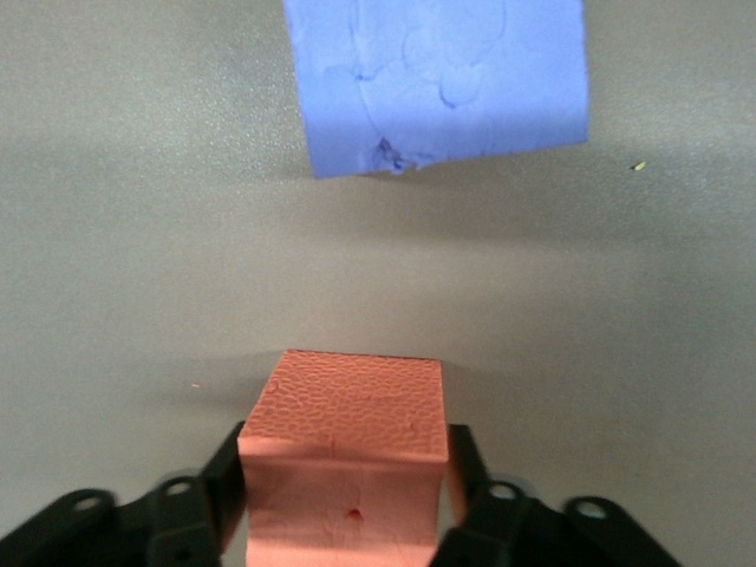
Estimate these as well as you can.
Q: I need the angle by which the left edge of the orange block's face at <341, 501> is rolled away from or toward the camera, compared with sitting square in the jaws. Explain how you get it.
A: Normal (right, down, forward): (-0.06, 0.31, -0.95)
Line between the fingertips: (1.00, -0.02, -0.01)
Result: 3° away
